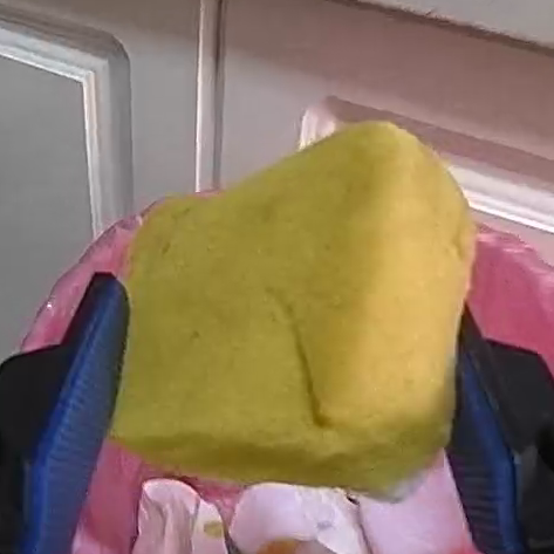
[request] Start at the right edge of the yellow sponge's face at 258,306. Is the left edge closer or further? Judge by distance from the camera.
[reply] Further.
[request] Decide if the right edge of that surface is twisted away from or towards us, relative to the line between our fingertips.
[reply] Towards us.
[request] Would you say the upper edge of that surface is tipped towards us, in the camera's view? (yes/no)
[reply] No.
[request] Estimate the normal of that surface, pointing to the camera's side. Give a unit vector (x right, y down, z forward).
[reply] (-0.56, -0.42, -0.71)
